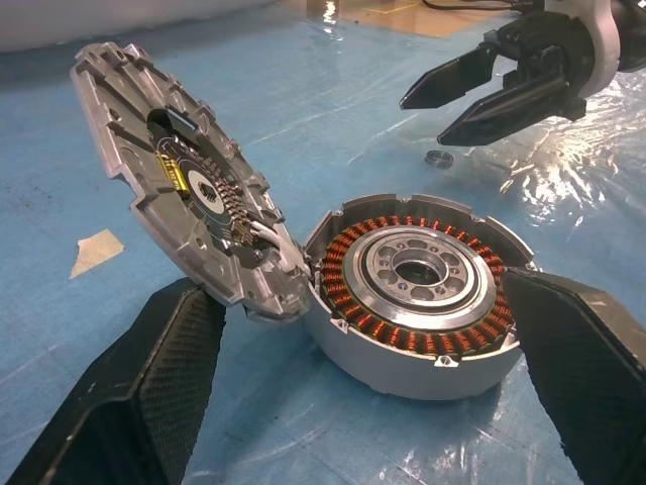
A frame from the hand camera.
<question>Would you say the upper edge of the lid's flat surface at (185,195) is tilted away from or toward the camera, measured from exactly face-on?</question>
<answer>away</answer>
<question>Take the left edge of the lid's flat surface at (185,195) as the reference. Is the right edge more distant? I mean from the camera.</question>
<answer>yes</answer>
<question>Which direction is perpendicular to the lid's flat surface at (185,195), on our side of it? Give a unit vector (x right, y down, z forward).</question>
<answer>x=0.82, y=-0.56, z=-0.13</answer>
